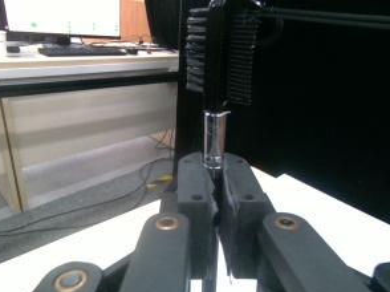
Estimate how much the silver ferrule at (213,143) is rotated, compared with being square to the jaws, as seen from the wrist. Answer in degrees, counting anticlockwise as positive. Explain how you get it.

Ends: lower (212,174); upper (215,111)
Axis, upper to lower (right, down, forward): x=-0.02, y=0.94, z=0.34
Fingers: x=-0.04, y=-0.26, z=0.97
Result: 0

